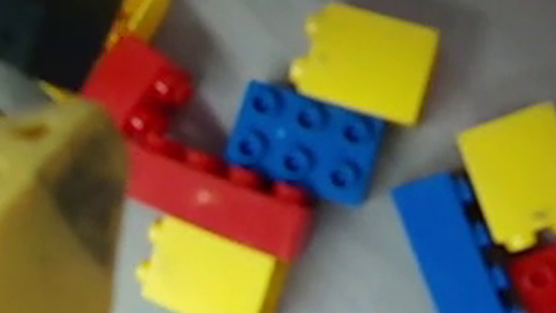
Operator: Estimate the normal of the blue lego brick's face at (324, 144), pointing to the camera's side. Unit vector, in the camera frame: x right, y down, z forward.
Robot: [-0.19, -0.05, -0.98]
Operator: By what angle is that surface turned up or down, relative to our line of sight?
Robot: 4 degrees up
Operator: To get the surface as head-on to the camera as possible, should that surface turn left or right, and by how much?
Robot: turn it 8 degrees right
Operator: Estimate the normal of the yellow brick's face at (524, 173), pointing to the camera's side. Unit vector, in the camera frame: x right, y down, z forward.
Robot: [-0.20, -0.05, -0.98]
